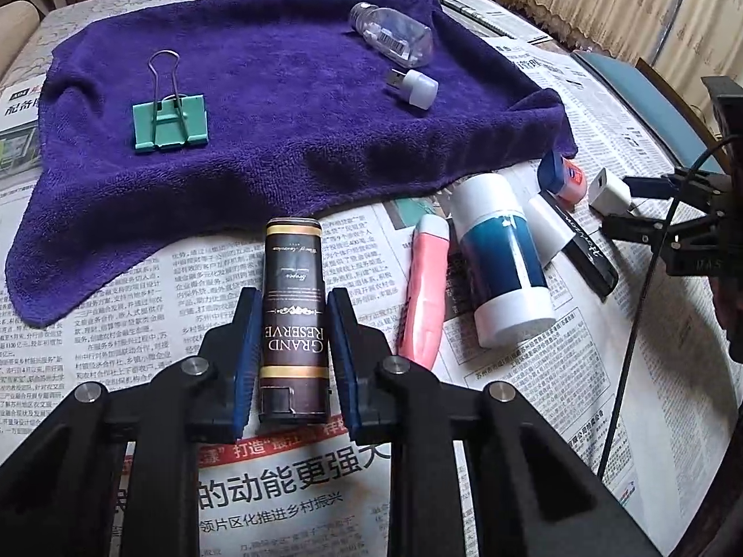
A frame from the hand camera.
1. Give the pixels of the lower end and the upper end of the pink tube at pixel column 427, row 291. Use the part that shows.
column 417, row 368 and column 432, row 214
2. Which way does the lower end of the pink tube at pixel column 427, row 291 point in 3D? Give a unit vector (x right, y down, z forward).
x=-0.16, y=0.85, z=-0.51
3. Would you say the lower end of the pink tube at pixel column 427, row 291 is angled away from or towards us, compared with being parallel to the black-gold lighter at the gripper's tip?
towards
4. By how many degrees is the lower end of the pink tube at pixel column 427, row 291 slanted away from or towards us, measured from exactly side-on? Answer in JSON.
{"direction": "towards", "degrees": 31}
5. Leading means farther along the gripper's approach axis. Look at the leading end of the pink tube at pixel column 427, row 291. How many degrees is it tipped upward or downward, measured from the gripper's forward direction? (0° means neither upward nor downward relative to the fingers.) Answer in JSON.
{"direction": "up", "degrees": 35}
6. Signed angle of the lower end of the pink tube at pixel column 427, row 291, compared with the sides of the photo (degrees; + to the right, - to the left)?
-5
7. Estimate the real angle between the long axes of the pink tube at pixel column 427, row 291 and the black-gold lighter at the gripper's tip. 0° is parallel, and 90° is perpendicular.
19 degrees
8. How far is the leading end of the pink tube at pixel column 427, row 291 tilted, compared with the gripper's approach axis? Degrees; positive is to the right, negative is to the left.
20
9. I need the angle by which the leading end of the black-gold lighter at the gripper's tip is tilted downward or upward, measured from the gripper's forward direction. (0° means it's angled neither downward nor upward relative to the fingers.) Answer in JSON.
{"direction": "up", "degrees": 42}
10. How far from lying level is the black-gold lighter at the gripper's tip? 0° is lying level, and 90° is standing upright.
5 degrees
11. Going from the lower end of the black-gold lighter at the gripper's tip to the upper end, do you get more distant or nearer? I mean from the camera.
more distant
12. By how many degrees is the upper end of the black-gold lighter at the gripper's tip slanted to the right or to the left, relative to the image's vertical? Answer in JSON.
{"direction": "left", "degrees": 1}
